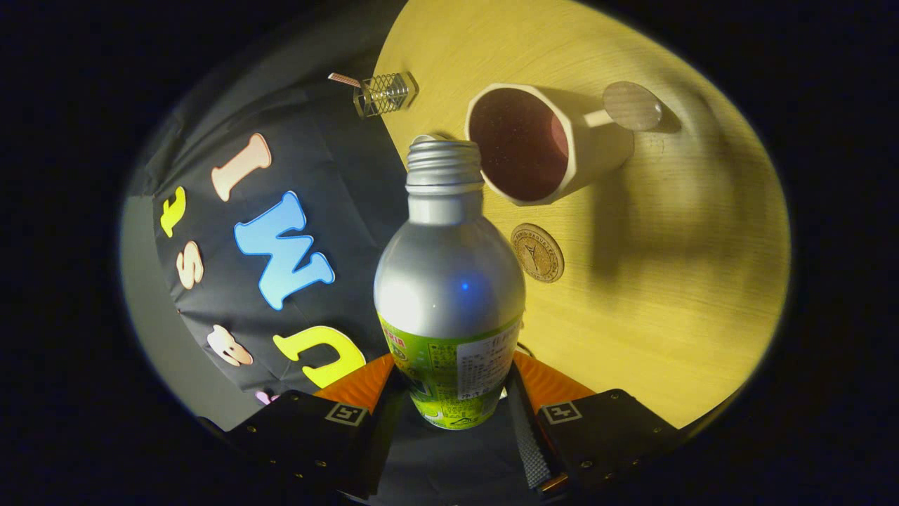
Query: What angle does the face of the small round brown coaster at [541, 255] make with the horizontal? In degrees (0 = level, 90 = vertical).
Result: 2°.
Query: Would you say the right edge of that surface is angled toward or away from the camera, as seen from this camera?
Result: Toward.
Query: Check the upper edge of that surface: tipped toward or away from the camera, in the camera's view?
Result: Toward.
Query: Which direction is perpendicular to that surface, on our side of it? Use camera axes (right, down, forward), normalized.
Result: x=-0.80, y=0.46, z=-0.39
